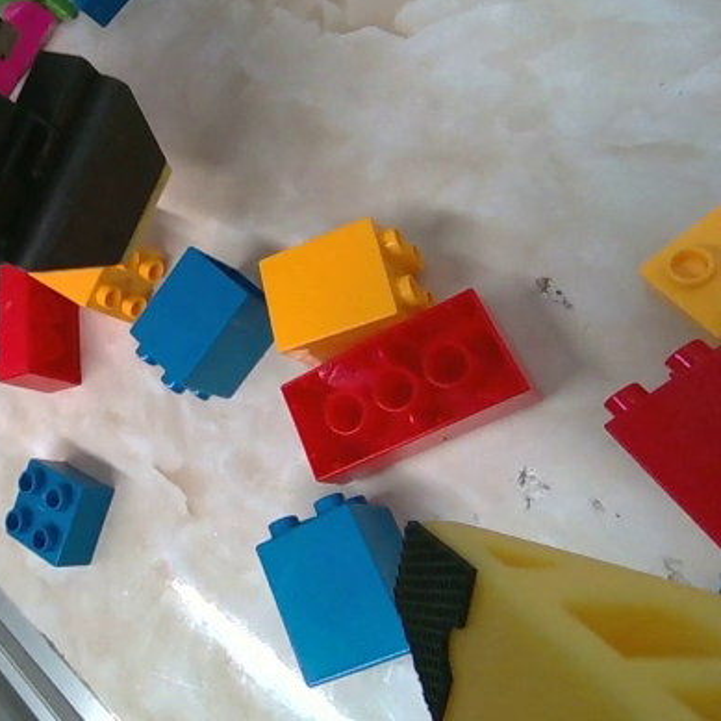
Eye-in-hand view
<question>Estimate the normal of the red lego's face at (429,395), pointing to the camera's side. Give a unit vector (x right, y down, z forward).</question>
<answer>[-0.36, -0.18, -0.92]</answer>
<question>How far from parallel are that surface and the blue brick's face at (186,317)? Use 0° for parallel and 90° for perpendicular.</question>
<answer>1°.</answer>
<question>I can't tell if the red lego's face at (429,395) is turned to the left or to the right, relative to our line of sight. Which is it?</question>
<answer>Left.</answer>
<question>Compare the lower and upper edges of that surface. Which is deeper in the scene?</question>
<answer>Upper.</answer>
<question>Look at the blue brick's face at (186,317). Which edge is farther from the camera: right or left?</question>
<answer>Left.</answer>
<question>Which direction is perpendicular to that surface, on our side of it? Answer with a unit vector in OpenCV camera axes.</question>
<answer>[-0.36, -0.16, -0.92]</answer>
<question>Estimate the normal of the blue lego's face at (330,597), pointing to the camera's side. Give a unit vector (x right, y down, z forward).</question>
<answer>[-0.37, -0.18, -0.91]</answer>
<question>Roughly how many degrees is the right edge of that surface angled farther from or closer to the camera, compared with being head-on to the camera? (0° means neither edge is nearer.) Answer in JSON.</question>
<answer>{"direction": "closer", "degrees": 24}</answer>
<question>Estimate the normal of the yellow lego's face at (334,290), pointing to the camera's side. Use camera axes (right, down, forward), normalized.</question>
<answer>[-0.37, -0.18, -0.91]</answer>
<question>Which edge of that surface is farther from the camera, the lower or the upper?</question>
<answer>Upper.</answer>
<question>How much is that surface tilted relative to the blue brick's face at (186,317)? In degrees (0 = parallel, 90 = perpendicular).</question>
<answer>1°.</answer>
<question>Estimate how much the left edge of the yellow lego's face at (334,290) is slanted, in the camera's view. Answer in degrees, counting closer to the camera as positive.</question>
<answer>-24</answer>
